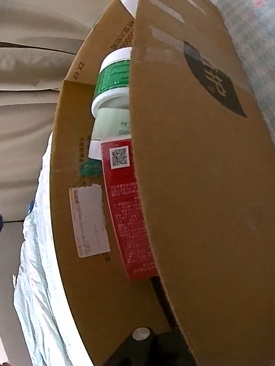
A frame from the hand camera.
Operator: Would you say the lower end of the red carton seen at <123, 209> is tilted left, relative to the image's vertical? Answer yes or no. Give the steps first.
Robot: Ends: lower <144, 279>; upper <113, 137>
Result: No
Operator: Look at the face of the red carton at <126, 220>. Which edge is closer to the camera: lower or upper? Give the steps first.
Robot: Normal (right, down, forward): x=0.05, y=0.29, z=-0.96
Result: The upper edge
